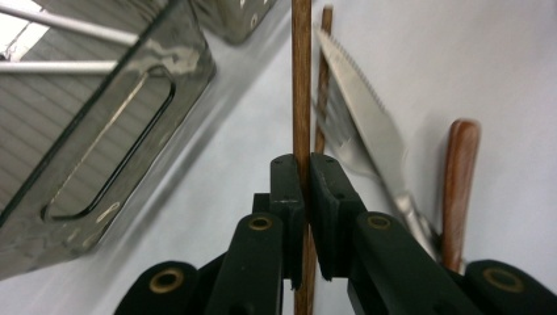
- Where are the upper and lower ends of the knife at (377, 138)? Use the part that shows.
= (325, 22) and (432, 261)
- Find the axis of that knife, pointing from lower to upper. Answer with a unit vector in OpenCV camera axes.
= x=-0.38, y=-0.92, z=0.08
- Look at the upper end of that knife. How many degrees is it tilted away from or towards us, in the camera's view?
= 1 deg away
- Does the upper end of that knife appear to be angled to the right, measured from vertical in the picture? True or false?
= false
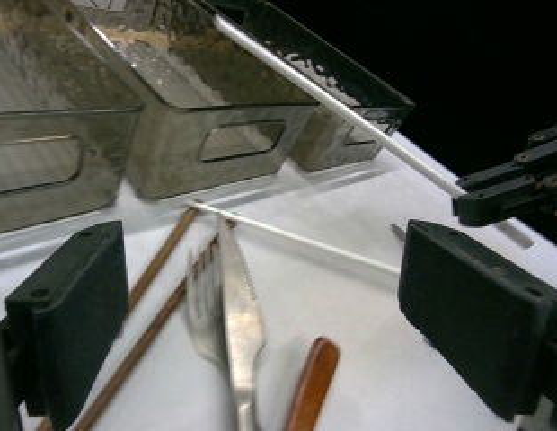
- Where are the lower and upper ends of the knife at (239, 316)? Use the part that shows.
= (251, 430) and (228, 215)
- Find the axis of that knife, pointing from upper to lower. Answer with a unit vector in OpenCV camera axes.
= x=0.17, y=0.73, z=-0.66
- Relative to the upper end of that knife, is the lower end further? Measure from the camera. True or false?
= false
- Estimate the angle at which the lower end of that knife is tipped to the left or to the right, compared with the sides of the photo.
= 6 deg right
